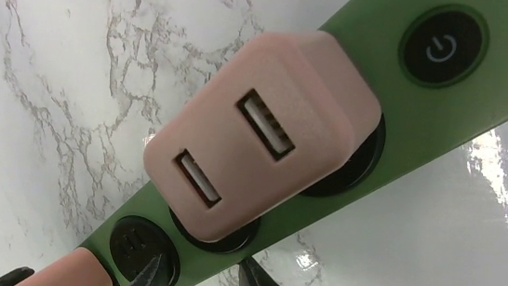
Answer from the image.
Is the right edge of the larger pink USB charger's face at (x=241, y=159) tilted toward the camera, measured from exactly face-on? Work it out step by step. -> Normal (right, down, forward): [-0.38, 0.19, -0.90]
Result: Yes
